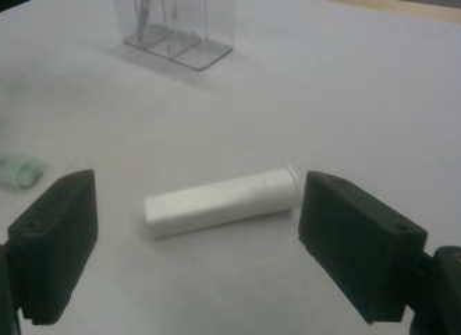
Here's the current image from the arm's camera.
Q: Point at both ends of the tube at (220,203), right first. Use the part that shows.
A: (300,185) and (145,219)
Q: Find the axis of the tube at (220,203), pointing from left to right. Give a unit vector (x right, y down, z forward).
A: [0.96, -0.21, 0.20]
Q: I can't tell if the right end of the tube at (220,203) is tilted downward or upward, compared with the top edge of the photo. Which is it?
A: upward
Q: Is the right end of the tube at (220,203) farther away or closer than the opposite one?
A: farther away
